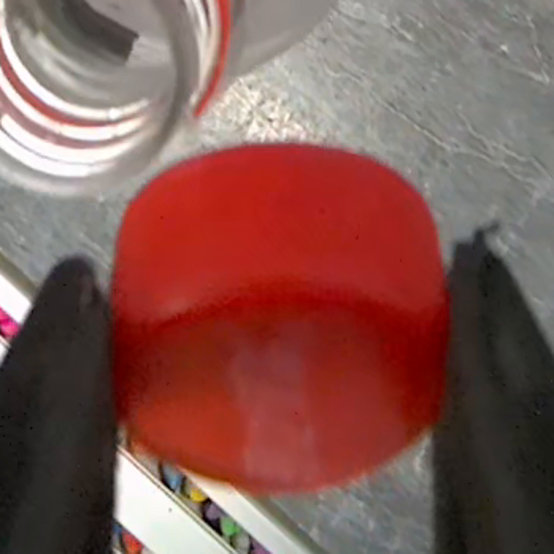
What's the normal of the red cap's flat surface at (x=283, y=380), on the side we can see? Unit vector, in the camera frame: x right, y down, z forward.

(0.01, 0.70, -0.72)

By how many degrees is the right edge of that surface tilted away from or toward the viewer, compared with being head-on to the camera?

away by 1°

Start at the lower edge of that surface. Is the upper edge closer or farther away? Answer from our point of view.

closer

